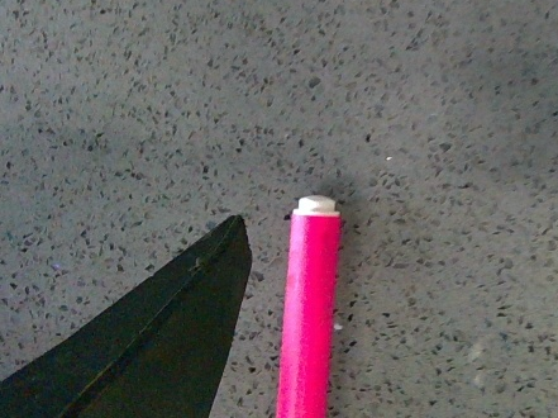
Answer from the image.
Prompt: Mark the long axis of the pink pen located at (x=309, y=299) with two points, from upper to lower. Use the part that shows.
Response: (x=317, y=196) and (x=300, y=417)

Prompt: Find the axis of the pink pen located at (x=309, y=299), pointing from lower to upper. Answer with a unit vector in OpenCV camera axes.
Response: x=0.06, y=-0.99, z=-0.12

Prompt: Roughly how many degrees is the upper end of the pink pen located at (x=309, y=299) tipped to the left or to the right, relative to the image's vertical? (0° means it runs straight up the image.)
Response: 4° to the right

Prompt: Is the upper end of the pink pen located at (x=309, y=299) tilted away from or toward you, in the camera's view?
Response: toward me

